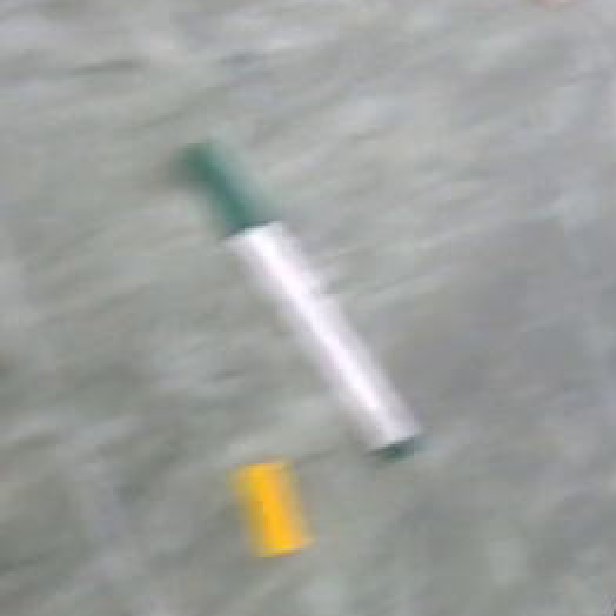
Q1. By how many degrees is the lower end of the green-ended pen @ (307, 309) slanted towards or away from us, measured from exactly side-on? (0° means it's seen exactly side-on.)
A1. 3° towards us

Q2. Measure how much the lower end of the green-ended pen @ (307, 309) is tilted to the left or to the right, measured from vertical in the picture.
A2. 34° to the right

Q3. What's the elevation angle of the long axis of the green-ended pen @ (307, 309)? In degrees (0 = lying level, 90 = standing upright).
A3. 1°

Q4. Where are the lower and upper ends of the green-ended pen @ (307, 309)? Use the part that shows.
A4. (405, 453) and (196, 145)

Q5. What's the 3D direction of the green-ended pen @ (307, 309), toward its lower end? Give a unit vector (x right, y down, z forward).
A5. (0.52, 0.85, -0.05)

